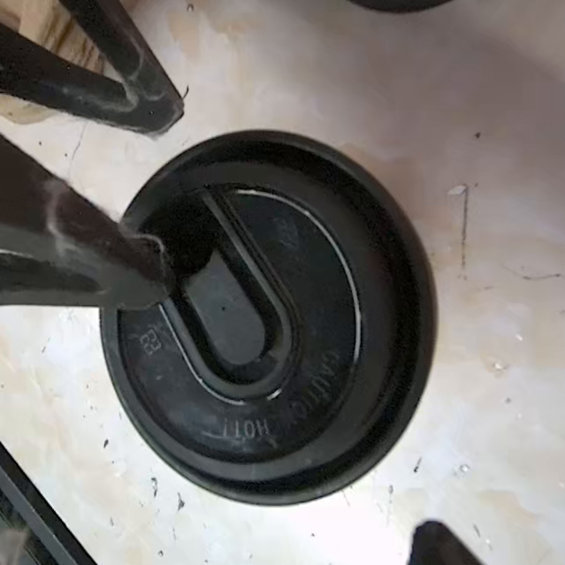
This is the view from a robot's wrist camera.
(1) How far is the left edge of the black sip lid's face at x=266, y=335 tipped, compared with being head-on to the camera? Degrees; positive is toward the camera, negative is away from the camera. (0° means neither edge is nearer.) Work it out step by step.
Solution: Normal (right, down, forward): (-0.21, 0.09, -0.97)
Result: -14
